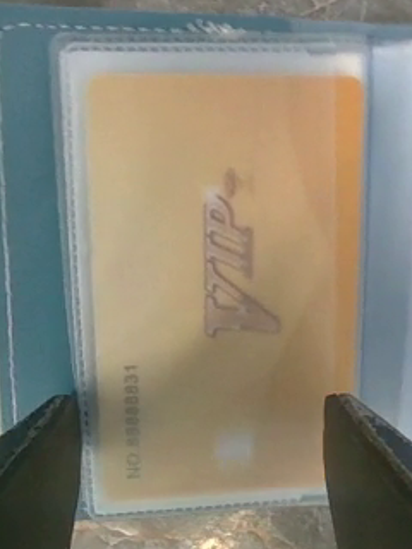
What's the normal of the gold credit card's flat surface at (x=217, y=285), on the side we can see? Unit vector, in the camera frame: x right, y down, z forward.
x=0.12, y=0.15, z=-0.98
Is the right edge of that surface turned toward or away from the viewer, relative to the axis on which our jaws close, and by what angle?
7° away
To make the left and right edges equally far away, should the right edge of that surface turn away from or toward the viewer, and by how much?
turn it 8° toward the viewer
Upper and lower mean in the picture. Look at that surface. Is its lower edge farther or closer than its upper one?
farther
